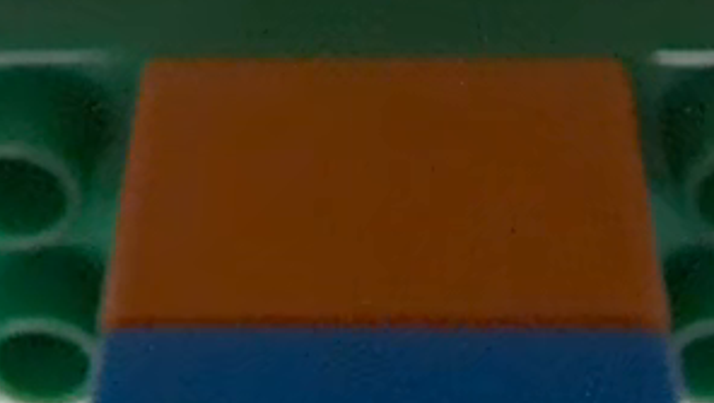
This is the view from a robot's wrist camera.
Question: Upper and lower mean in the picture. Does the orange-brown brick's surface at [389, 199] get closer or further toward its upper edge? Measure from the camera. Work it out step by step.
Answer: Normal (right, down, forward): x=-0.04, y=-0.63, z=-0.78
Result: further

